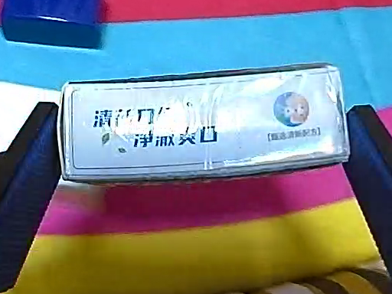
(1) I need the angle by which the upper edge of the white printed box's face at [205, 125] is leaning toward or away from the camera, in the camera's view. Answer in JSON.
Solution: {"direction": "away", "degrees": 5}
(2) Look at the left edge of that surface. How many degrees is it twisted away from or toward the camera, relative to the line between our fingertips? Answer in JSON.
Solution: {"direction": "toward", "degrees": 1}
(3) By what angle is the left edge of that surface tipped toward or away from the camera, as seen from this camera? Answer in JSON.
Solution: {"direction": "toward", "degrees": 2}
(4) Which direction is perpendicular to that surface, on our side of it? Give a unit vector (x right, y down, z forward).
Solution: [0.01, -0.04, -1.00]
